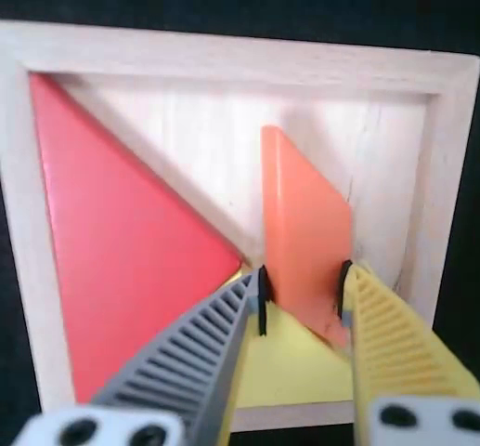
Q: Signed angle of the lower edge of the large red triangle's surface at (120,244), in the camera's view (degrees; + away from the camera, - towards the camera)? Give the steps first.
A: Normal (right, down, forward): x=0.05, y=0.33, z=-0.94
Result: 23
